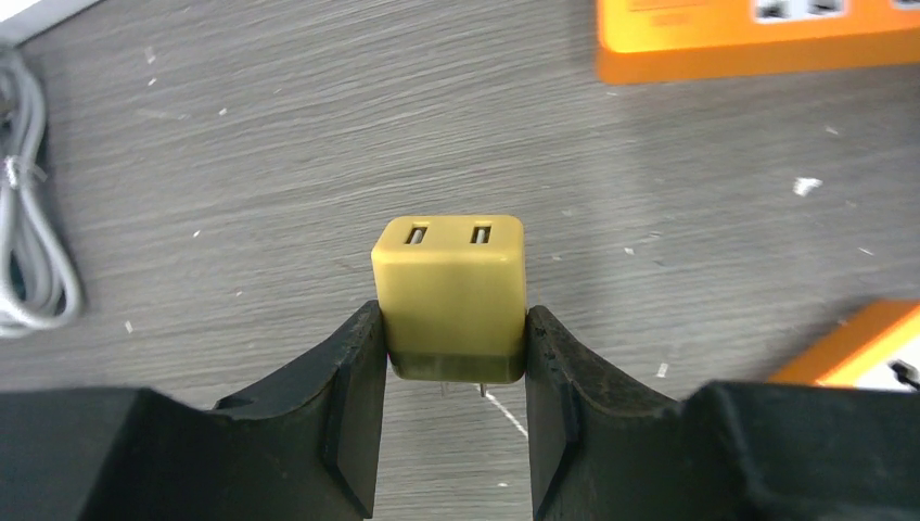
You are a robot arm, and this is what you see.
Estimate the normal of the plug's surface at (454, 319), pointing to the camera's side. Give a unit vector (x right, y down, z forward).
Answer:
x=-0.15, y=0.49, z=-0.86
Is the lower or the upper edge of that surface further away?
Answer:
The lower edge
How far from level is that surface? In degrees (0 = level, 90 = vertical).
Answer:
35°
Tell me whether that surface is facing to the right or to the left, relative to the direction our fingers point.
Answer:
Left
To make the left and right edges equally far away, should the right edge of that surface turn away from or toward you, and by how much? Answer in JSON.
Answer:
{"turn": "away", "degrees": 12}
